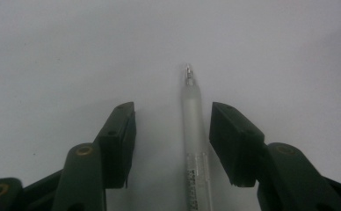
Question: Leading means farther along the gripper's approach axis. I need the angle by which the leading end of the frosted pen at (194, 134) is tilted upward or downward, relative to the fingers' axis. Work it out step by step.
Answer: Ends: upper (187, 65); lower (201, 210)
Axis, lower to upper (right, down, forward): x=-0.05, y=-0.94, z=0.33
Fingers: x=-0.08, y=-0.30, z=0.95
Result: Up by 53°.

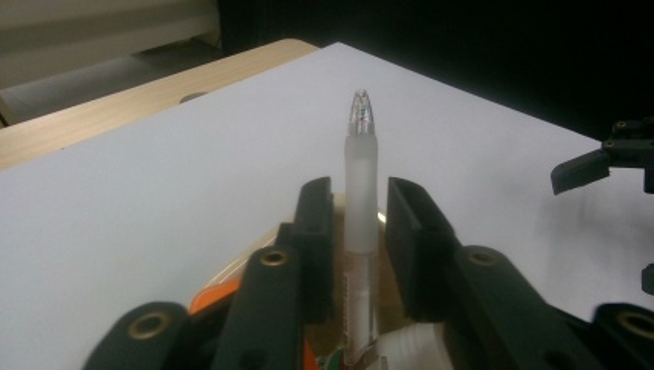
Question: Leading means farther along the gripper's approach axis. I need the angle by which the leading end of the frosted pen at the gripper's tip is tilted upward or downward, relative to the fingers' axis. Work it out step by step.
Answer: Ends: upper (363, 91); lower (363, 368)
Axis, lower to upper (right, down, forward): x=0.01, y=-0.99, z=0.13
Fingers: x=0.00, y=-0.30, z=0.95
Result: Up by 65°.

